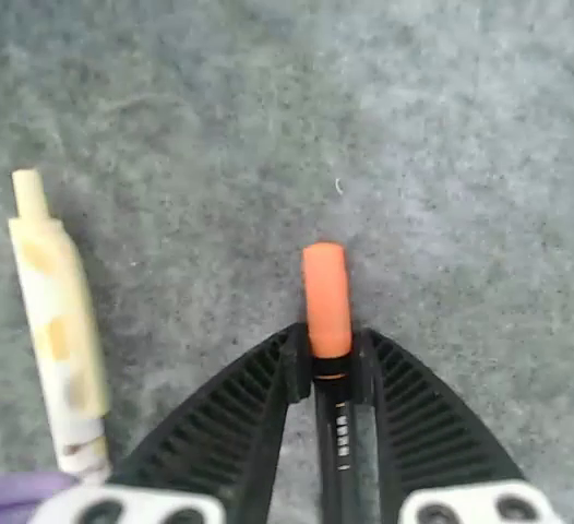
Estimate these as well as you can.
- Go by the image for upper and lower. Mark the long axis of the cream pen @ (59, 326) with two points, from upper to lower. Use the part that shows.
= (30, 169) and (90, 483)
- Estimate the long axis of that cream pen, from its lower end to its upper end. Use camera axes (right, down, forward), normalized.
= (-0.13, -0.99, -0.09)
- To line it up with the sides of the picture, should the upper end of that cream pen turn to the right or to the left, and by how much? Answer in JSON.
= {"turn": "right", "degrees": 11}
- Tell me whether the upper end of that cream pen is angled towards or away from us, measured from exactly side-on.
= Towards.
